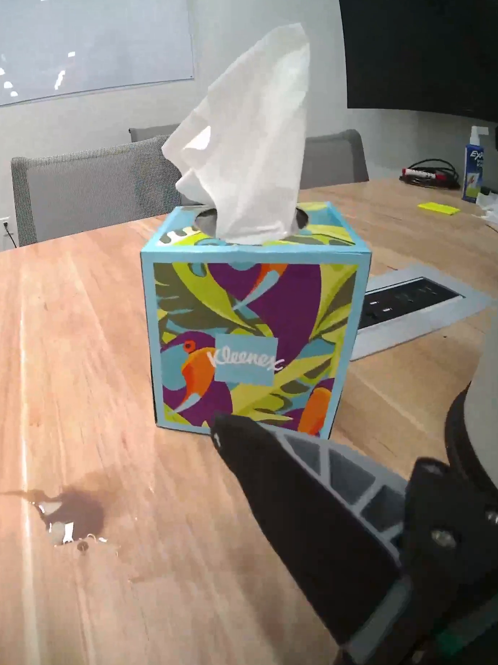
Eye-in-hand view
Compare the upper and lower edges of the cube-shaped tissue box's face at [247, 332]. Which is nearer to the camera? the upper edge
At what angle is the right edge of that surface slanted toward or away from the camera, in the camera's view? toward the camera by 1 degree
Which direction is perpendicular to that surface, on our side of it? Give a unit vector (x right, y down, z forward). x=-0.01, y=0.49, z=-0.87
